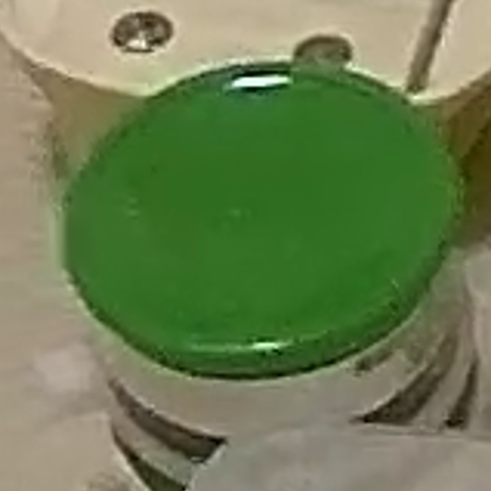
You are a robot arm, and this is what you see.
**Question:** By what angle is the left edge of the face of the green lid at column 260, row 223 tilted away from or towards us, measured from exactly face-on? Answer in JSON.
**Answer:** {"direction": "away", "degrees": 9}

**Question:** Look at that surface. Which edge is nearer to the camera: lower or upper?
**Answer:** the lower edge

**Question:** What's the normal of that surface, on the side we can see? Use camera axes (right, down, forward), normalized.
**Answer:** (-0.13, -0.64, -0.76)

